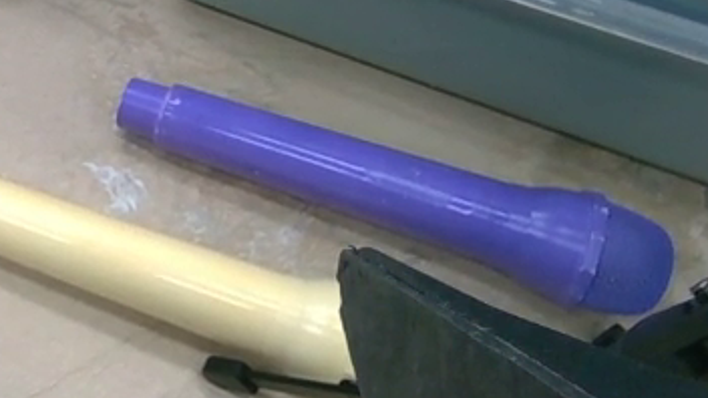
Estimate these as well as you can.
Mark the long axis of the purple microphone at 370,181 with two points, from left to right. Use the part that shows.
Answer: 121,101 and 669,278
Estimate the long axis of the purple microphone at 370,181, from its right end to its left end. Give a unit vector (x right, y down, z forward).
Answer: (-0.95, -0.31, -0.01)
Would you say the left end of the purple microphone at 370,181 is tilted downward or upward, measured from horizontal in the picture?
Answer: up
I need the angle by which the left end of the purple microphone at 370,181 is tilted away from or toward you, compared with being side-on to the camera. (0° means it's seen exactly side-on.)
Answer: toward by 1 deg
